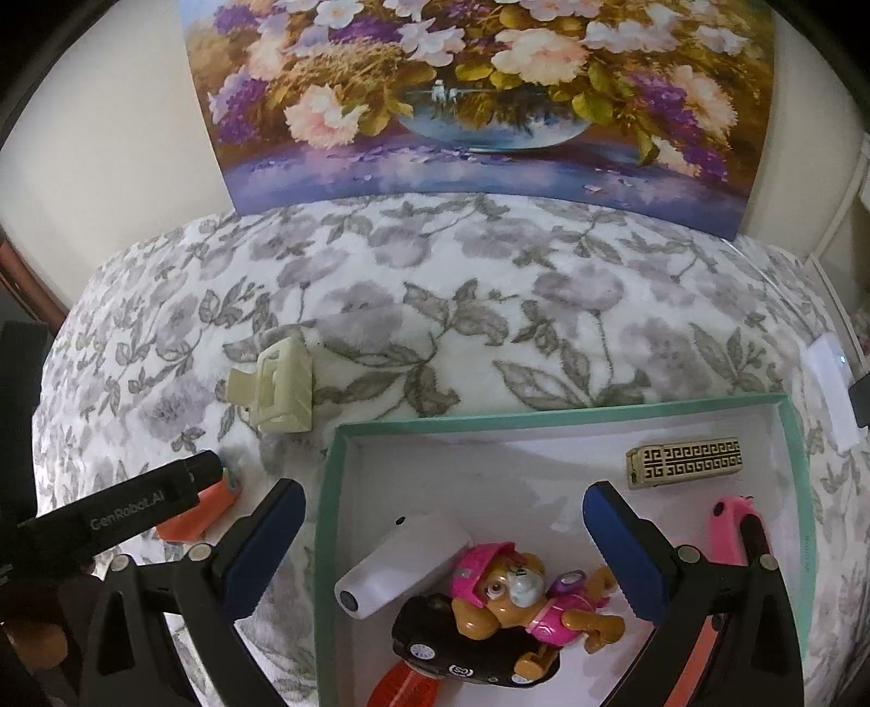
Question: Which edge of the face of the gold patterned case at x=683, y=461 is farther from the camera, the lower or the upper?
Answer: the upper edge

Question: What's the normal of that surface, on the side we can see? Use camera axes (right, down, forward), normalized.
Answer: (-0.08, -0.44, -0.89)

